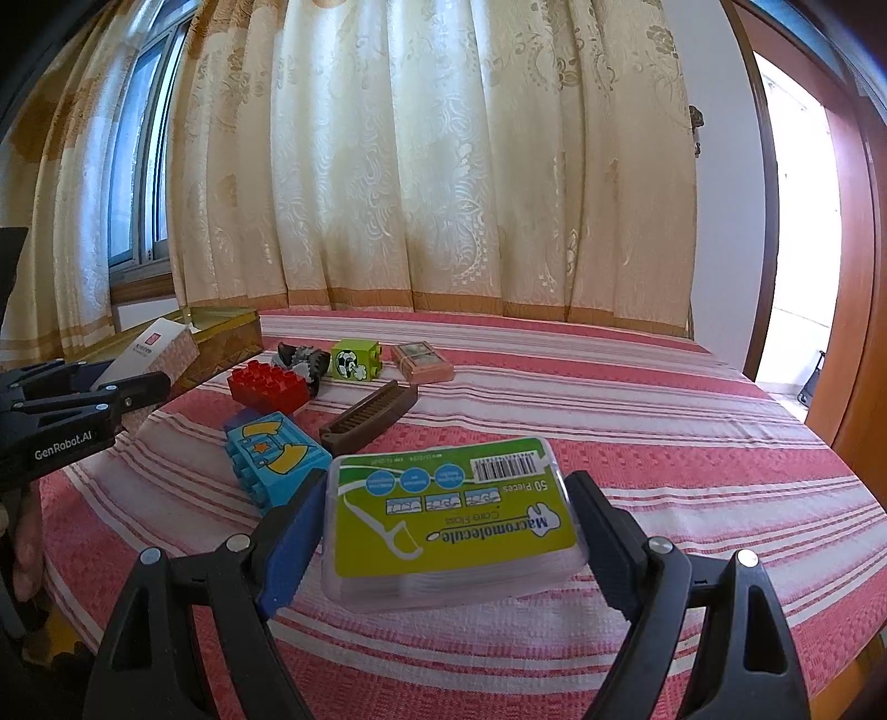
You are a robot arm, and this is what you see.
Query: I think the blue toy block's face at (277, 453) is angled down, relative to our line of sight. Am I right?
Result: no
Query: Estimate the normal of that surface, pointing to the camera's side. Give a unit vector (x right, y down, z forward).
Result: [0.02, -0.93, -0.36]
